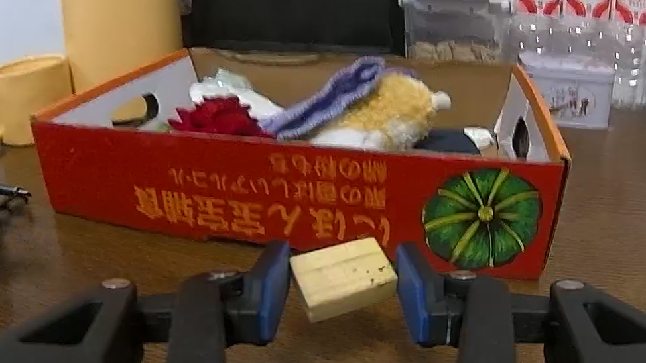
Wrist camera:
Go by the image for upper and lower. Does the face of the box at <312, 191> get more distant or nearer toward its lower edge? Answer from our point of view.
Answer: More distant.
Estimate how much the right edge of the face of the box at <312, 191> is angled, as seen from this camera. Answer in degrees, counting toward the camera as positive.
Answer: 18
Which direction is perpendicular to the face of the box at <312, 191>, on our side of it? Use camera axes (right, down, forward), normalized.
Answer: (-0.25, 0.47, -0.84)
